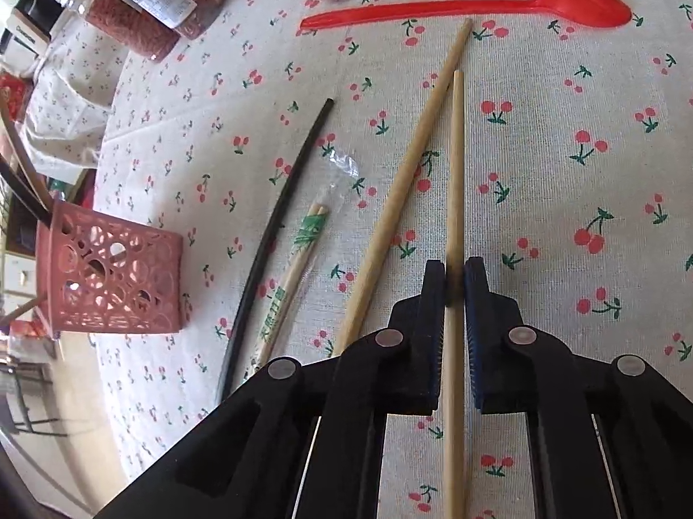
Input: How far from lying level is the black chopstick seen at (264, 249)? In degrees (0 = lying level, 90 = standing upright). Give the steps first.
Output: Ends: upper (331, 99); lower (221, 404)
Axis, lower to upper (right, down, forward): x=0.38, y=-0.91, z=-0.17
Up: x=-0.50, y=-0.03, z=-0.87
Result: 1°
